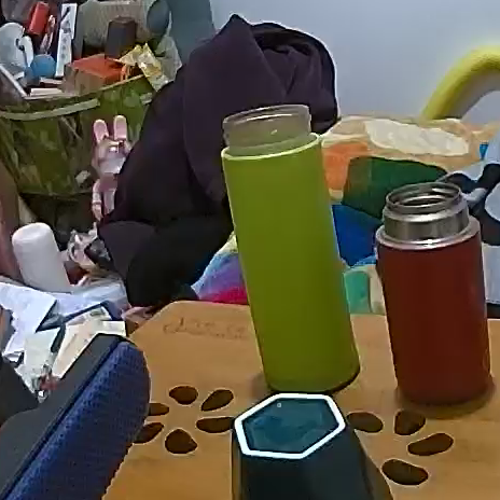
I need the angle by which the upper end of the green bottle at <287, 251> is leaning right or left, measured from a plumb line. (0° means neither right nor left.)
1 deg left
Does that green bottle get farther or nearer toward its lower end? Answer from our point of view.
farther
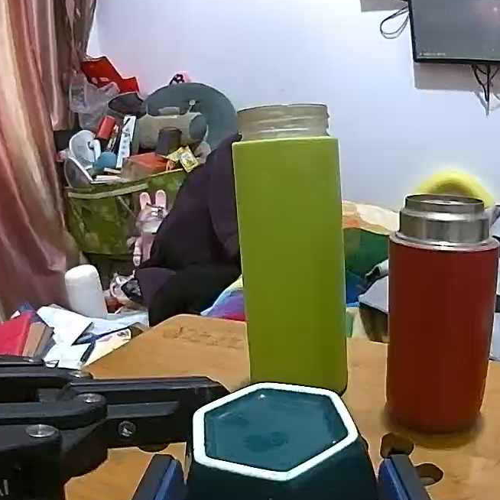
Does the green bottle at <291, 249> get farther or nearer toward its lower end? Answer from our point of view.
farther
